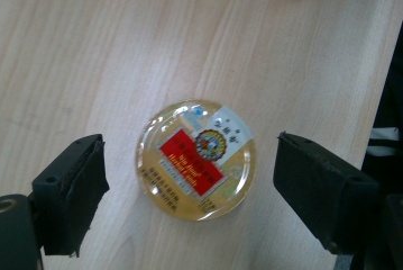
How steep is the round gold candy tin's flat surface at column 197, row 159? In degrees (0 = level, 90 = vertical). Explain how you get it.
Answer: Normal (right, down, forward): [0.11, -0.09, -0.99]
Up: [0.10, -0.09, -0.99]
Result: 1°
